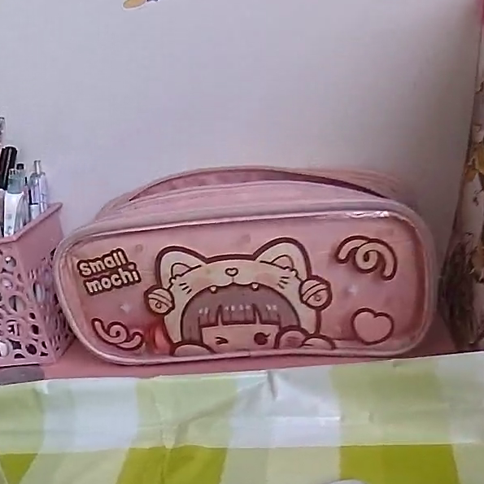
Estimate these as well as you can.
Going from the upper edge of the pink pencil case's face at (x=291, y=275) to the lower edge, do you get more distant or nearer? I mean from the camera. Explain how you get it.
Normal (right, down, forward): (-0.06, 0.27, -0.96)
Result: more distant
